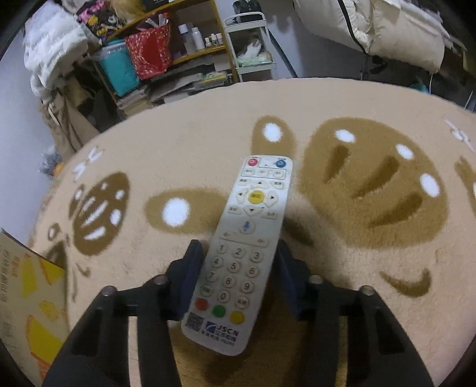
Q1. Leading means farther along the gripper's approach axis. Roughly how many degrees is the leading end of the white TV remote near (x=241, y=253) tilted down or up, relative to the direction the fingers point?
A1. 46 deg up

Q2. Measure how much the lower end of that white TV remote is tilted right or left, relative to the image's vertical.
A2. 17 deg left

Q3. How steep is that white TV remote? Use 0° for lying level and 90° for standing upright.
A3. 0 deg

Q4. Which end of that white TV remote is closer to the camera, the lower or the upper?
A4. the lower end

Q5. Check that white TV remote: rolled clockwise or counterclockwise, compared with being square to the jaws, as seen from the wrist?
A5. clockwise

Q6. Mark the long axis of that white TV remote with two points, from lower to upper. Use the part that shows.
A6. (x=210, y=350) and (x=269, y=152)

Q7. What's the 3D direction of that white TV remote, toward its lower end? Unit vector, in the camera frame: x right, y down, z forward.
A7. [-0.28, 0.82, -0.49]

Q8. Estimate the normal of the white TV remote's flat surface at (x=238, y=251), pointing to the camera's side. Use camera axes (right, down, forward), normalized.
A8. [-0.24, -0.56, -0.79]

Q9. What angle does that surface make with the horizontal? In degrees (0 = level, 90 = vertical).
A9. 2 deg

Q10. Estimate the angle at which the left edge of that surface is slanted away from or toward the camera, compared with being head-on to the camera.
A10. 14 deg away from the camera

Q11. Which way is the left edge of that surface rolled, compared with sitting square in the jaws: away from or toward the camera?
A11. away from the camera

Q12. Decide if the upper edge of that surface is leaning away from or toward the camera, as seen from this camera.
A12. away from the camera

